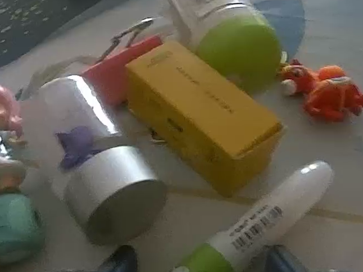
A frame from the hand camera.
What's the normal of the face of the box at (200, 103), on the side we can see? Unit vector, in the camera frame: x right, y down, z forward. x=0.02, y=-0.59, z=-0.80
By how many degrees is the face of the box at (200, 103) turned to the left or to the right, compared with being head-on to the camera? 5° to the right
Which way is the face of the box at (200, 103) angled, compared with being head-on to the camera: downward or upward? upward
